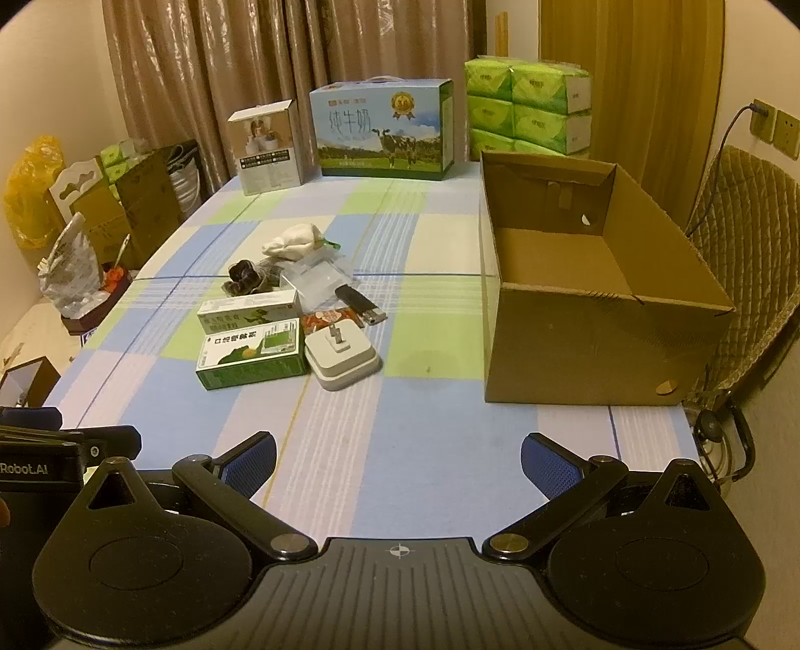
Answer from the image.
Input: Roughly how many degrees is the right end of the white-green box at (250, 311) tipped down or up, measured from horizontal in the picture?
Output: Up by 10 deg
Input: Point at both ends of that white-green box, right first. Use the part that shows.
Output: (301, 302) and (198, 320)
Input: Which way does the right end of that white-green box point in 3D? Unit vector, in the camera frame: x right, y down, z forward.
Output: x=0.99, y=-0.13, z=0.01
